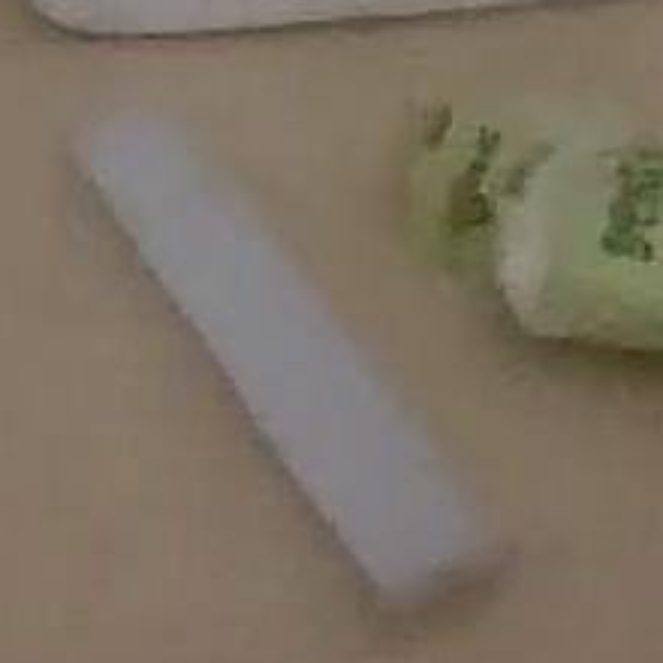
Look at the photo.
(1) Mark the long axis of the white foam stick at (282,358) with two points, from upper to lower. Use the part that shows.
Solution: (107,113) and (461,598)
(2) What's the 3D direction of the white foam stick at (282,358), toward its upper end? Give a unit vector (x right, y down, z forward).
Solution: [-0.52, -0.69, 0.50]
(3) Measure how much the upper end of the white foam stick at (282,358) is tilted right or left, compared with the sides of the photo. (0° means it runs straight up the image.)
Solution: Left by 36 degrees
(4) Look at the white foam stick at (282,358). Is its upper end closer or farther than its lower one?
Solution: Farther
